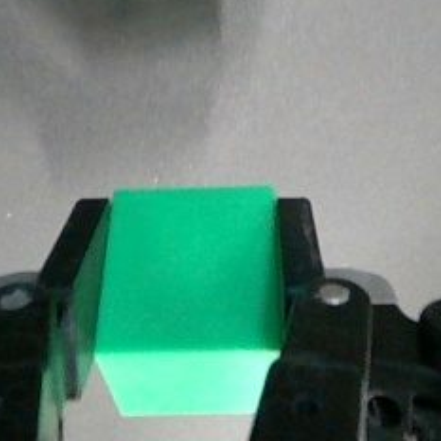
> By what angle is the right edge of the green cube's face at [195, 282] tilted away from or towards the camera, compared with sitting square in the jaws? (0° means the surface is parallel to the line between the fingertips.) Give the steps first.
Normal (right, down, forward): (-0.10, -0.52, -0.85)
Line between the fingertips: (1.00, -0.01, -0.04)
Result: 3° towards
